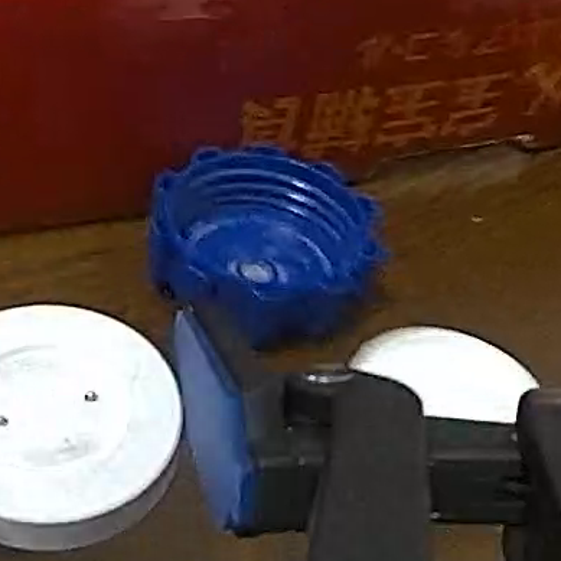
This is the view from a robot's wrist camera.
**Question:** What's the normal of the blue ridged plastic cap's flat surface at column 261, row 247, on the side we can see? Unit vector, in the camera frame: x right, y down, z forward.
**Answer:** x=0.15, y=-0.67, z=-0.73

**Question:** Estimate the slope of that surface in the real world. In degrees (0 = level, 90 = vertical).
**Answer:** 6°

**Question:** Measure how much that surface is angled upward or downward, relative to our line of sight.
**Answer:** Up by 44°

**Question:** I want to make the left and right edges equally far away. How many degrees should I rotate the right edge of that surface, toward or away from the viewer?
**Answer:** Turn it toward the viewer by 11°

